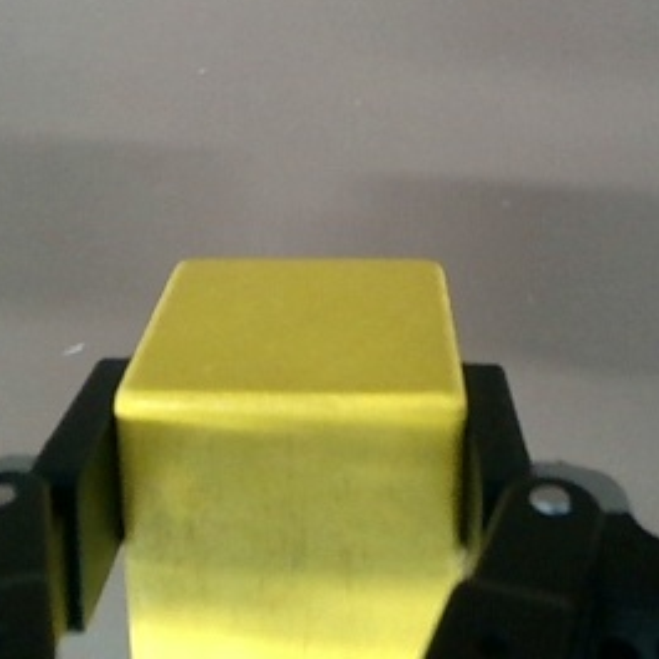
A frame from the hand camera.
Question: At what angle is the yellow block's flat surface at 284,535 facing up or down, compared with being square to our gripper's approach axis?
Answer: 0°

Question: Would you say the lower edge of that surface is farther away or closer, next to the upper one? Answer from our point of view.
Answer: farther away

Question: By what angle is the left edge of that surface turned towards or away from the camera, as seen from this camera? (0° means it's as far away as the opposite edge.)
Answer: away from the camera by 5°

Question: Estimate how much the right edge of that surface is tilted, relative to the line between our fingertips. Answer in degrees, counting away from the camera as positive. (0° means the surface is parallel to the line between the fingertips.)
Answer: 0

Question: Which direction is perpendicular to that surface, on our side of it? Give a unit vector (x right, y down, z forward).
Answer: [-0.04, 0.38, -0.93]

